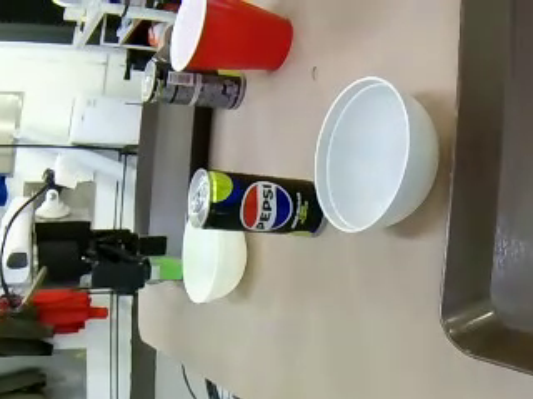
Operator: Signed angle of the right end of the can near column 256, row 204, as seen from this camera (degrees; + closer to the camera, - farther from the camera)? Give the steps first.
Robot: Ends: right column 324, row 212; left column 188, row 198
Axis, left to right (right, down, forward): (0.90, 0.11, 0.42)
Result: -24
